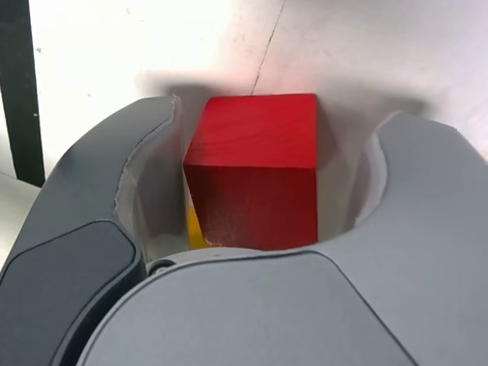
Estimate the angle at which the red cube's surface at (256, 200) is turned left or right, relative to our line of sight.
left by 8°
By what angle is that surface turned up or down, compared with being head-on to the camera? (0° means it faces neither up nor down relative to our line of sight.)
down by 43°
